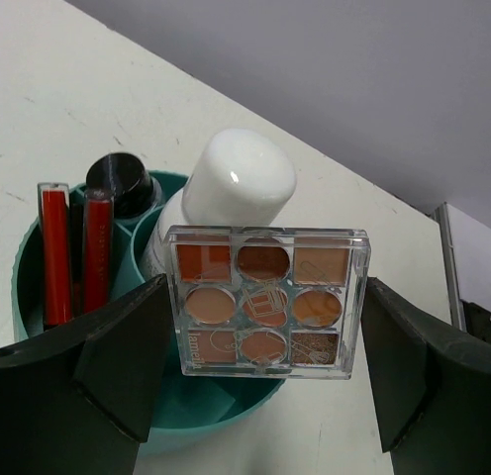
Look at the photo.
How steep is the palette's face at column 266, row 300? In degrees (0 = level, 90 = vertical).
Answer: 69 degrees
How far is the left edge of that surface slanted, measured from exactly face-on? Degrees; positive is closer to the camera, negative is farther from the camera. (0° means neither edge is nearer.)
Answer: -3
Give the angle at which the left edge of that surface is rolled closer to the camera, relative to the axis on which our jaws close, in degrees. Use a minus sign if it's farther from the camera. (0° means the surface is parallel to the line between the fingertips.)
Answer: 0
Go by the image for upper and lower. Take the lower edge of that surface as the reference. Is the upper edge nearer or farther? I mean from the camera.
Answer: nearer
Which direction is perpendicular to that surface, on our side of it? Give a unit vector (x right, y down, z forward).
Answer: [-0.09, 0.45, -0.89]
